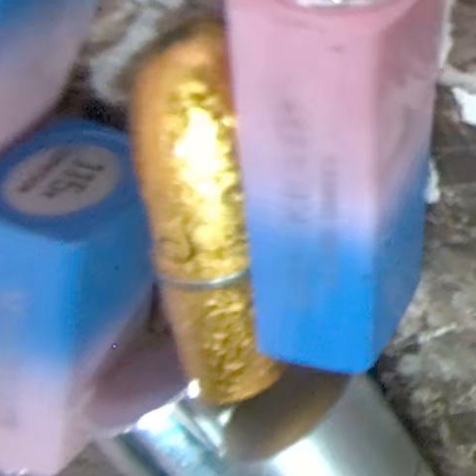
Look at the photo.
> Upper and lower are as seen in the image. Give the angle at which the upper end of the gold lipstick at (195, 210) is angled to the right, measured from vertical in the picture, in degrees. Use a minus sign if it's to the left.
-8
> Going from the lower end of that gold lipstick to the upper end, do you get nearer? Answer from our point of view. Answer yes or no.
Yes
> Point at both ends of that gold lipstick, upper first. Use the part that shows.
(170, 24) and (222, 410)
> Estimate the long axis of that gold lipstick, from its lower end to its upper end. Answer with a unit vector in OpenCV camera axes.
[-0.14, -0.69, -0.71]
